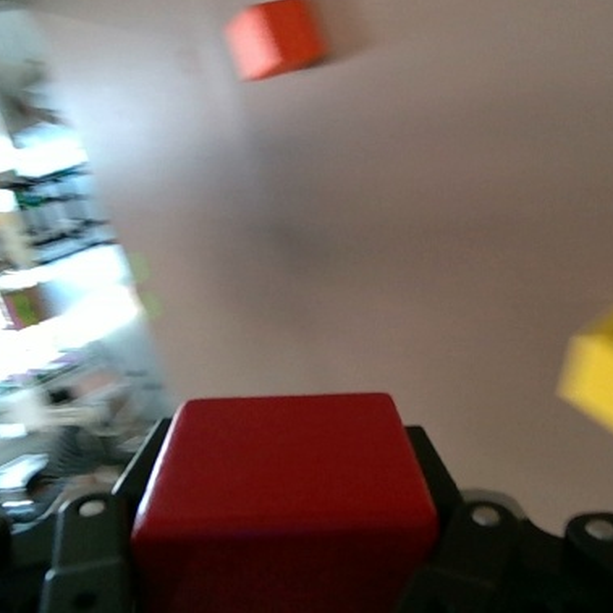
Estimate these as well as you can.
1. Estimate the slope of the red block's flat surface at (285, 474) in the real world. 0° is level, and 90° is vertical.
81 degrees
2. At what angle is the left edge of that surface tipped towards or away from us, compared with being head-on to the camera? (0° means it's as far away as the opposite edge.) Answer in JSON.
{"direction": "away", "degrees": 4}
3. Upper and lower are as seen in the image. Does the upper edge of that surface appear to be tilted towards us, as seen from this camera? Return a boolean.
false
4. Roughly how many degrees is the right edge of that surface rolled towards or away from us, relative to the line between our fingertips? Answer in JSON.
{"direction": "none", "degrees": 0}
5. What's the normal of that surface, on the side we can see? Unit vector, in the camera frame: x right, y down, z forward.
[-0.02, -0.92, -0.40]
